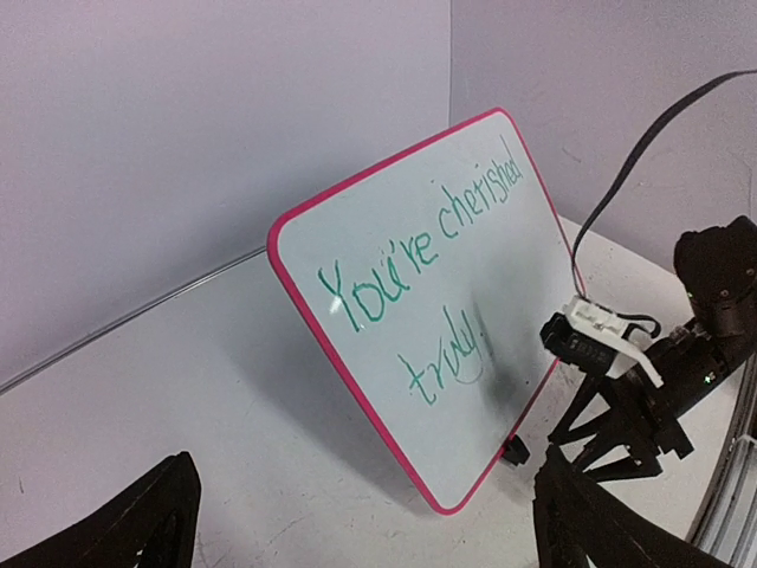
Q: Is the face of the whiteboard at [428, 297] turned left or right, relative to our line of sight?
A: right
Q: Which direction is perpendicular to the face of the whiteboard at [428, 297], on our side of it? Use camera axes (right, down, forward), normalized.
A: (0.60, -0.11, -0.79)
